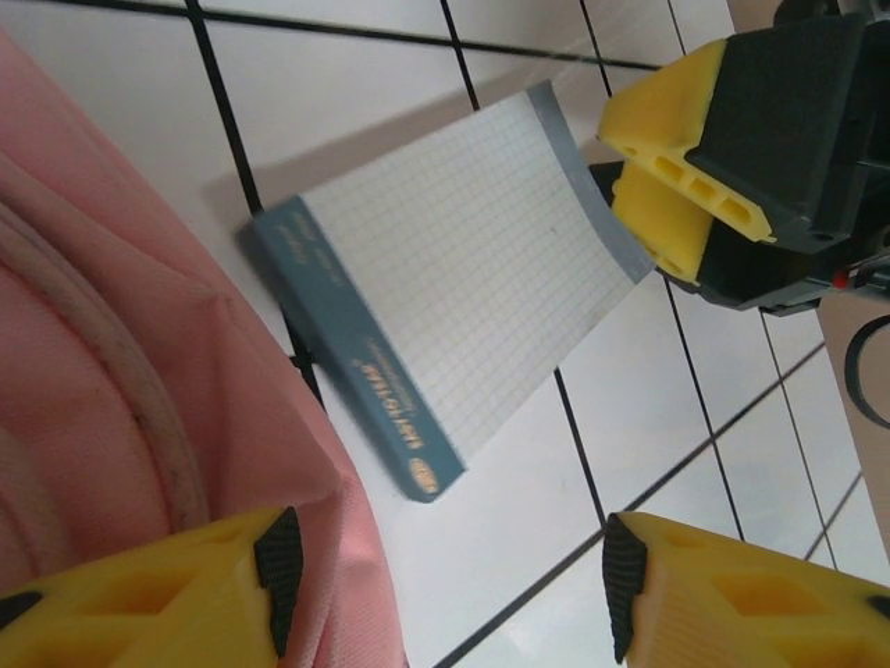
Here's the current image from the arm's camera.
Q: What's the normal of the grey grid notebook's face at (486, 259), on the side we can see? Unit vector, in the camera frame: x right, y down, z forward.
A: (0.58, -0.13, -0.80)
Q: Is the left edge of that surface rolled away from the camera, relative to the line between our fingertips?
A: No.
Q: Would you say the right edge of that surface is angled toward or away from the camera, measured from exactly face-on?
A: Away.
